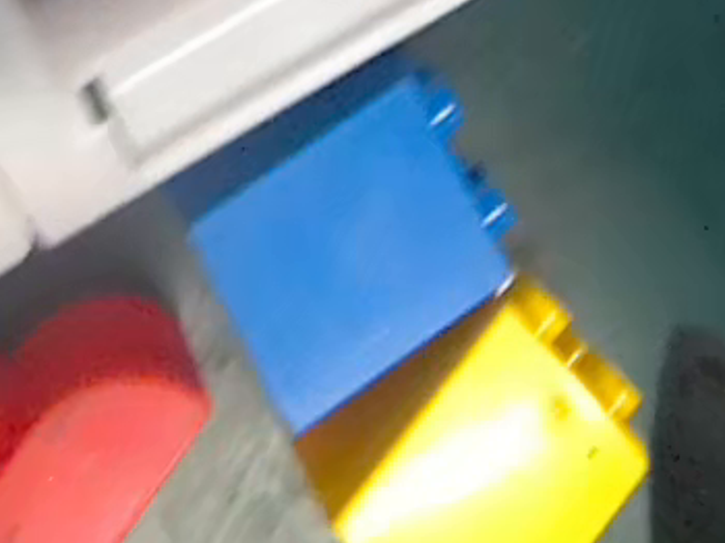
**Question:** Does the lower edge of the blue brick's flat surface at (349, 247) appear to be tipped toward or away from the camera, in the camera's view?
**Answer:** Away.

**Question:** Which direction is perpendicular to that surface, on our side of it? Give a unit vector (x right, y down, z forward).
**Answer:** [0.25, 0.33, -0.91]

